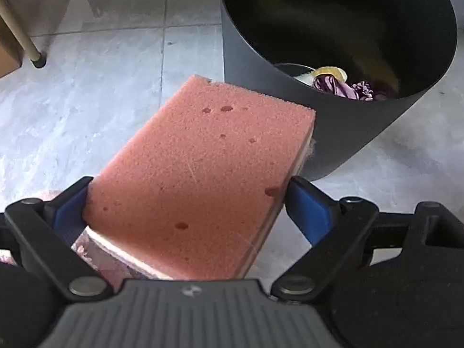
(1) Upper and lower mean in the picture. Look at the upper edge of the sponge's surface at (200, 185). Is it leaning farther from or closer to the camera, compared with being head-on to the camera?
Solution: farther
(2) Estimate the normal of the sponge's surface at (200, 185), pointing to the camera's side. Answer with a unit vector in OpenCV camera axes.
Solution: x=0.02, y=-0.61, z=-0.79
